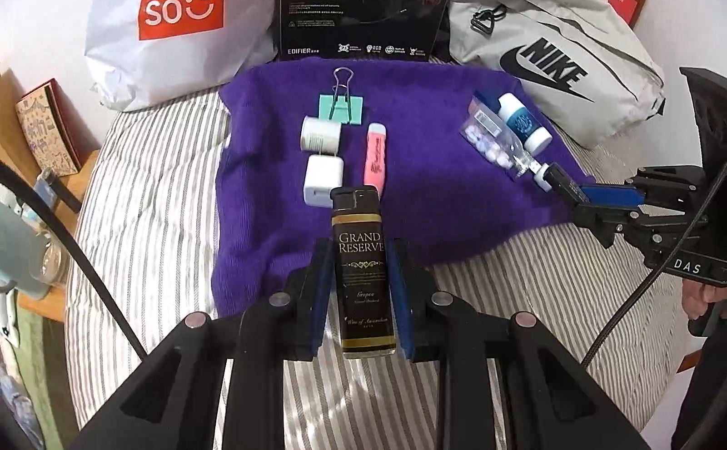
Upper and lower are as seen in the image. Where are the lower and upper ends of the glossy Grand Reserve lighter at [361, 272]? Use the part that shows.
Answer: [369, 357] and [353, 186]
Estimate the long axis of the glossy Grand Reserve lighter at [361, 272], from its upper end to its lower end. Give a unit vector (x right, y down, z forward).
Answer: [0.10, 0.95, -0.30]
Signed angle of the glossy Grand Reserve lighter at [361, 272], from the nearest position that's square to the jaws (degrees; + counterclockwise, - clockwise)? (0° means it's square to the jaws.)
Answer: 7
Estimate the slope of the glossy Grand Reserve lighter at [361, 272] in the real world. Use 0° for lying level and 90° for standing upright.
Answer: 7 deg
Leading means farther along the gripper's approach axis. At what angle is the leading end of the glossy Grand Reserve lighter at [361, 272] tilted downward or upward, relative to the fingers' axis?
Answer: 46 deg up
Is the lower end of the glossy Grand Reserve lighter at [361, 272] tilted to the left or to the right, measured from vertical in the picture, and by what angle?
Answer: 5 deg right
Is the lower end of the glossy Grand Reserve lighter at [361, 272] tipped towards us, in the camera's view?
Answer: Yes
